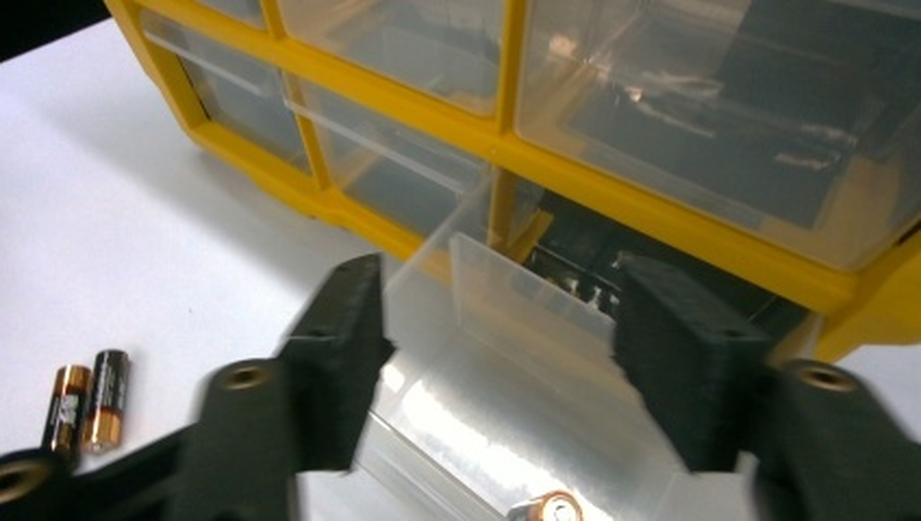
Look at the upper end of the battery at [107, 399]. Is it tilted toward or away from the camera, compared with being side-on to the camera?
away
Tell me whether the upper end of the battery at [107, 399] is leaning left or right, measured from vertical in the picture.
right
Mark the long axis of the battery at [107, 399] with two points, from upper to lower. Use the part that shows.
[114, 350] and [99, 451]
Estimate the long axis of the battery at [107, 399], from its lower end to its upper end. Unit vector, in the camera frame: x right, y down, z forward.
[-0.28, -0.78, 0.56]
